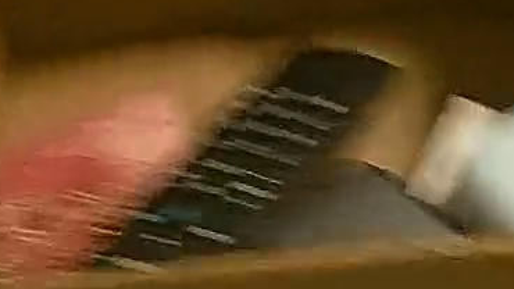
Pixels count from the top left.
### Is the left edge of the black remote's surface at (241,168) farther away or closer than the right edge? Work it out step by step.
Normal (right, down, forward): [-0.15, -0.82, -0.56]
Result: farther away

